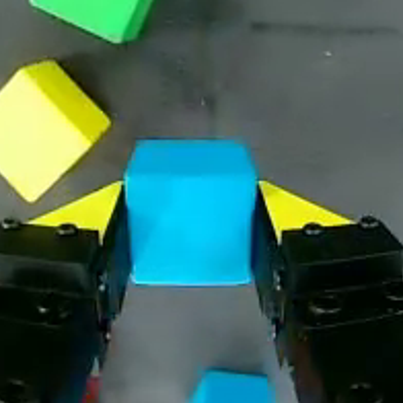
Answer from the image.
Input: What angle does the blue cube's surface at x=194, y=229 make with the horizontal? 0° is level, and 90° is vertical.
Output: 3°
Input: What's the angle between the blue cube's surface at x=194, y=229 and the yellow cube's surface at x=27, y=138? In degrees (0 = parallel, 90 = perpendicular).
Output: 2°
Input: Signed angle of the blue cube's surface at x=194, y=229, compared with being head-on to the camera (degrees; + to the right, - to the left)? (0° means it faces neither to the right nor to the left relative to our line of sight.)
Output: -3
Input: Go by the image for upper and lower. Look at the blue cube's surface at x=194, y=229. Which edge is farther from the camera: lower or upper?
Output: Lower
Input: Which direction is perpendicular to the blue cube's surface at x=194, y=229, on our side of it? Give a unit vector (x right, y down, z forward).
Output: (-0.03, 0.43, -0.90)
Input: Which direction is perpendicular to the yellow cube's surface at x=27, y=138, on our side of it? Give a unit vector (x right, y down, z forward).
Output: (-0.01, 0.41, -0.91)
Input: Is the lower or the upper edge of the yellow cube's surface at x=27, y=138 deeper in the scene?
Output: Lower
